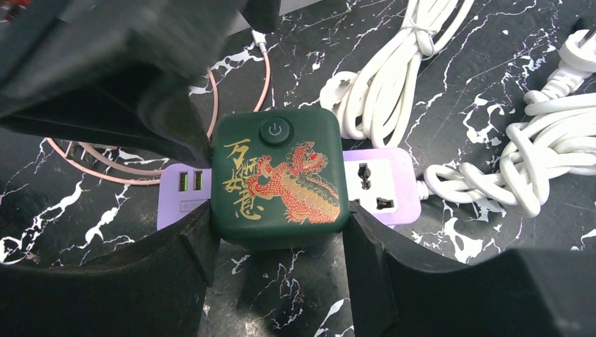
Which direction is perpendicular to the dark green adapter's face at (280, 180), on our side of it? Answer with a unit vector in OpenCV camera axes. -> (-0.01, -0.34, -0.94)
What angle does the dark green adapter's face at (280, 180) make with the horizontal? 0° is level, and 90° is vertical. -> 2°
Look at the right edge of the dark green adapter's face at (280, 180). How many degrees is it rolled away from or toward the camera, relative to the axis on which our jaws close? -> toward the camera by 1°
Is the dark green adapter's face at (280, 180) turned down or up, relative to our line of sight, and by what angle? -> up by 18°
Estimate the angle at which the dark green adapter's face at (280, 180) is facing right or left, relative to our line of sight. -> left by 4°
